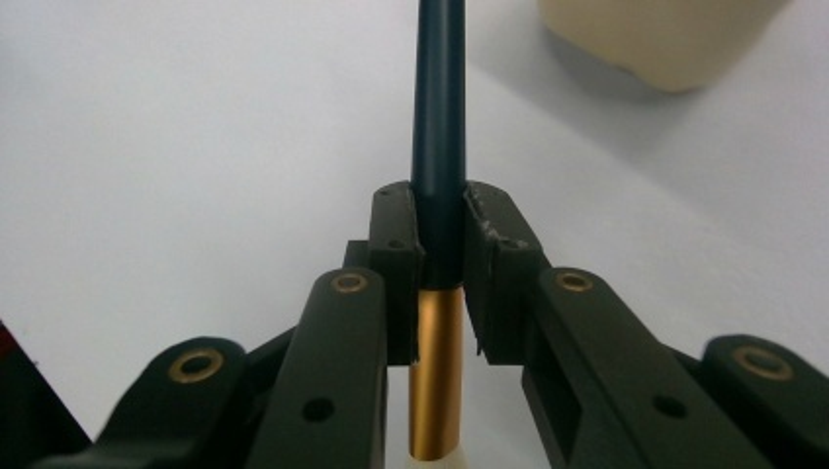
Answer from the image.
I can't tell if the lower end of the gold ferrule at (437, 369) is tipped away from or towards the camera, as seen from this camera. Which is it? Away
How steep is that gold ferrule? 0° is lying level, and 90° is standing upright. 17 deg
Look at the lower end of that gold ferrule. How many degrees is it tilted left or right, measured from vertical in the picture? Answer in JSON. {"direction": "left", "degrees": 3}
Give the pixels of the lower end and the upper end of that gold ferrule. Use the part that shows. (432, 461) and (442, 287)
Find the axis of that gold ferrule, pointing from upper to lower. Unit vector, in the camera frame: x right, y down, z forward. [-0.04, 0.99, 0.12]
